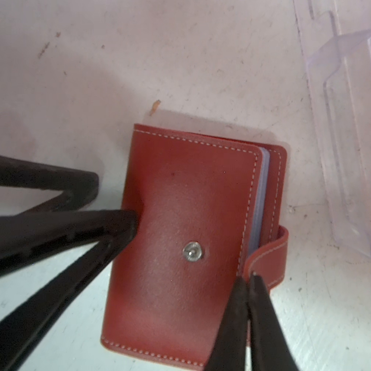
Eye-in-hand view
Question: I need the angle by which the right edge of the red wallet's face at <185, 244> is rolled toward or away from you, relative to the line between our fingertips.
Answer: toward me by 3°

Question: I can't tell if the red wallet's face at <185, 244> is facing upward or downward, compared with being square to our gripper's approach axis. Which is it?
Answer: upward

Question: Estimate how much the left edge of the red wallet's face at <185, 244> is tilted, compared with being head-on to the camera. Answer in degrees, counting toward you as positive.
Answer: -16

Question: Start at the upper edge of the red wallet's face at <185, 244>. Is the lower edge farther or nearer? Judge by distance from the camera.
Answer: farther

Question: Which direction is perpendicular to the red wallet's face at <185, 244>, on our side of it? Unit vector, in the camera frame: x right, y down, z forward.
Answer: x=-0.28, y=0.10, z=-0.95

